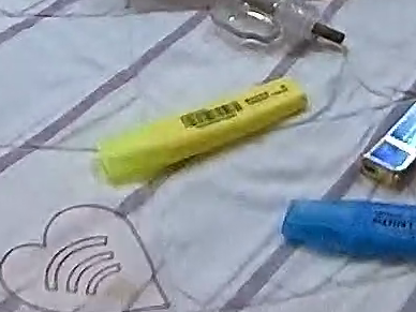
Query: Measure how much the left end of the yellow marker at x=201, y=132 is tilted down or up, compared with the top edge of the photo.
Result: Down by 21°
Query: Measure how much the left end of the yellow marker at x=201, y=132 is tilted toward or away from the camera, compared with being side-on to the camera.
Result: Toward by 11°
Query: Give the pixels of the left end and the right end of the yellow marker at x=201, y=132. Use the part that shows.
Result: x=96, y=168 and x=303, y=89
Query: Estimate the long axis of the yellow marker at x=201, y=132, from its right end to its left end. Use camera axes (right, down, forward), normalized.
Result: (-0.90, 0.40, -0.18)
